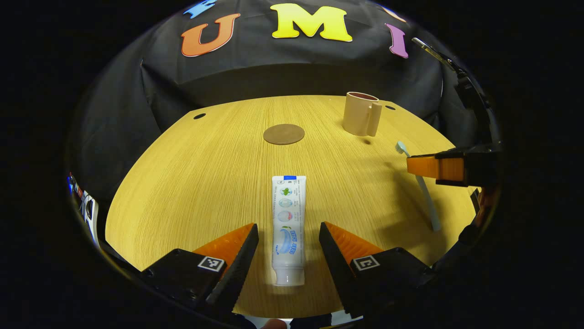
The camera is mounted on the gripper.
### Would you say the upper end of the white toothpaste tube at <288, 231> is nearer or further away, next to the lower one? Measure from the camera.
further away

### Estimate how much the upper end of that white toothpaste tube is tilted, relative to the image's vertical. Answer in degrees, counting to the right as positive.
0

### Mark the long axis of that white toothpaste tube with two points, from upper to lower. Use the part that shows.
<288, 176> and <289, 285>

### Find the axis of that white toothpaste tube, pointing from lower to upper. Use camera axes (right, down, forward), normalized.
[-0.01, -0.74, 0.68]

